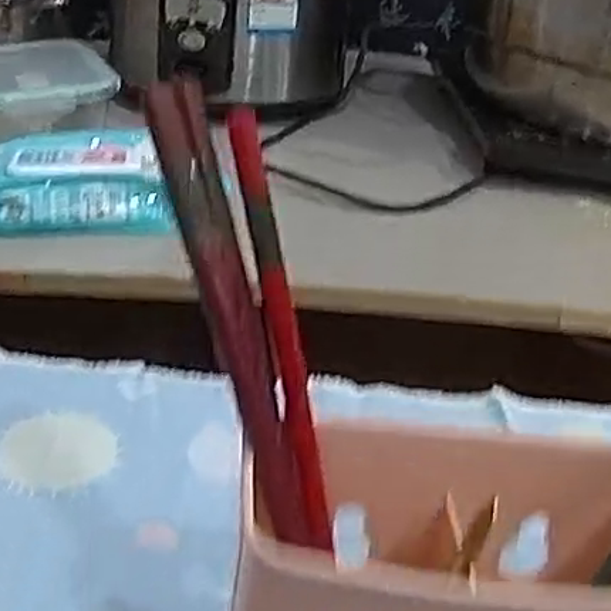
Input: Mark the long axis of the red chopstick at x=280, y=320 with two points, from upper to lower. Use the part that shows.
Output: x=237, y=106 and x=319, y=535
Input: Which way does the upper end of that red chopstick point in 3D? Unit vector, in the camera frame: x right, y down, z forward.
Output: (-0.18, -0.98, -0.12)
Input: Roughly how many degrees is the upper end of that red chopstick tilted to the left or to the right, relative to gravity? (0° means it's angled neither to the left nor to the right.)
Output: To the left by 19 degrees
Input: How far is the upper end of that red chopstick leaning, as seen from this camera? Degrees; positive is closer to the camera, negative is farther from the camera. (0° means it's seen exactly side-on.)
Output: 8
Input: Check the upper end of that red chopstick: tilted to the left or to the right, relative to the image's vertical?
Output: To the left
